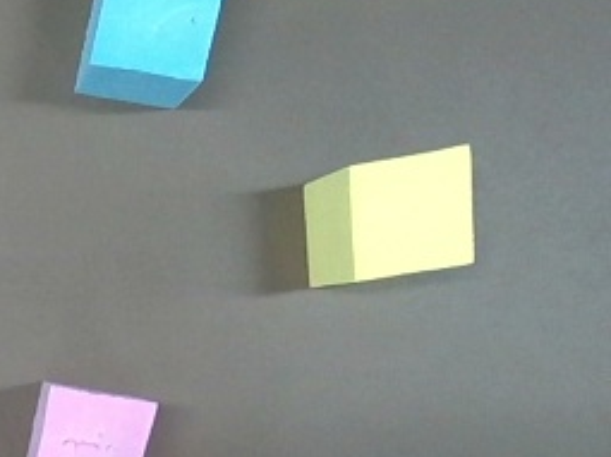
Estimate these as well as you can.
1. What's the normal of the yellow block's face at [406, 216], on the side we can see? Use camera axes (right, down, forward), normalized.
(0.35, -0.09, -0.93)
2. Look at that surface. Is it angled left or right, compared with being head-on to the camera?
right
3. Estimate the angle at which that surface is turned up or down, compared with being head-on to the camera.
6° up
